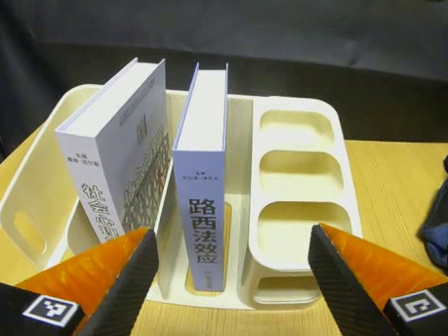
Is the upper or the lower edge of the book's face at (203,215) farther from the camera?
lower
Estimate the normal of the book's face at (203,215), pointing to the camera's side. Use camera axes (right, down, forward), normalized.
(0.00, 0.65, -0.76)
